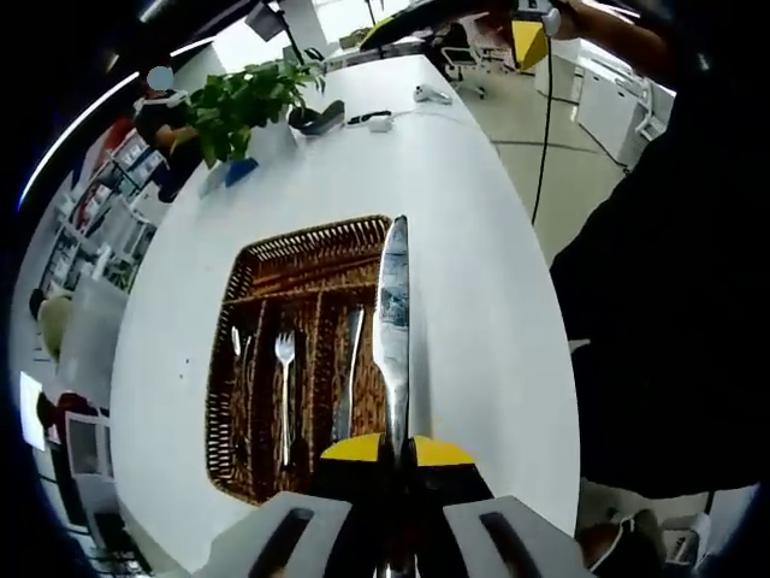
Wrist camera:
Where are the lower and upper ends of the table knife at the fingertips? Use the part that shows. (396, 467) and (393, 216)
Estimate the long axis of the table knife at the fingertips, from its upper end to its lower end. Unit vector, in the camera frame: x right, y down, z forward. x=-0.01, y=0.88, z=-0.47
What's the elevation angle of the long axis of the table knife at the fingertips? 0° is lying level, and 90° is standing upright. 0°
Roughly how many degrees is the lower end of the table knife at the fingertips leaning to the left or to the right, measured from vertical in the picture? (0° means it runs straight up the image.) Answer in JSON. {"direction": "right", "degrees": 1}
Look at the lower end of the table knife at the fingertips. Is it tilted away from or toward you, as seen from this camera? toward
